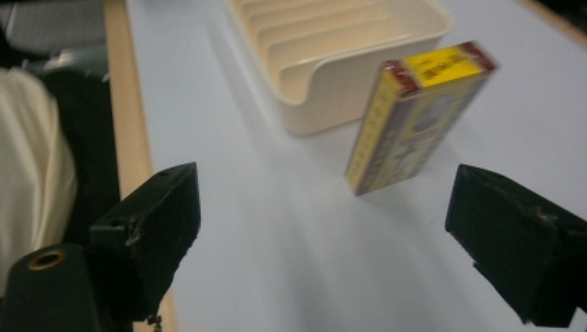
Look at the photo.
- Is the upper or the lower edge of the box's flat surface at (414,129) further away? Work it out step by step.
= Normal (right, down, forward): [0.31, 0.82, -0.48]
Result: the lower edge
